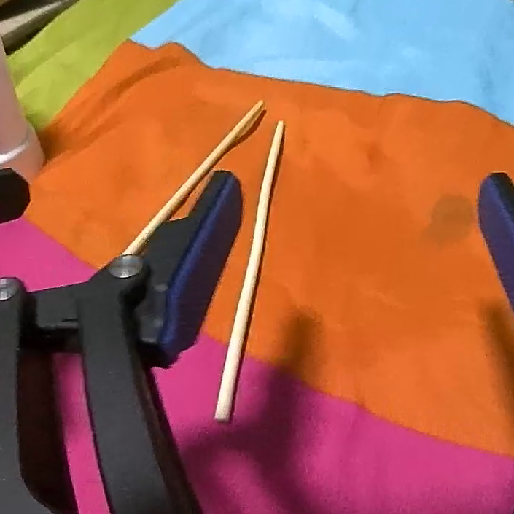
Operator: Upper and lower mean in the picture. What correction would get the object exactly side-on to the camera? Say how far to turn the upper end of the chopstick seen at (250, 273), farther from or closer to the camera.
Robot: Turn it closer to the camera by 42°
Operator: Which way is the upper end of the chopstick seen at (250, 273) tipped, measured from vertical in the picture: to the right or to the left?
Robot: Right
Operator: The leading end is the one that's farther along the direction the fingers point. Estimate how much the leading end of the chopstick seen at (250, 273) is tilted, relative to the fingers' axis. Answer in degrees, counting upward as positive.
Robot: 10
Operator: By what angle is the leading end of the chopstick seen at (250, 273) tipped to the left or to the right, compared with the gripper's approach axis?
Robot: Left by 1°
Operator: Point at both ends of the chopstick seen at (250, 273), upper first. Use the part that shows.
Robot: (282, 121) and (225, 423)
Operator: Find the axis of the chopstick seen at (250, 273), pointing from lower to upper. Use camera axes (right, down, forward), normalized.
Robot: [0.15, -0.77, 0.62]
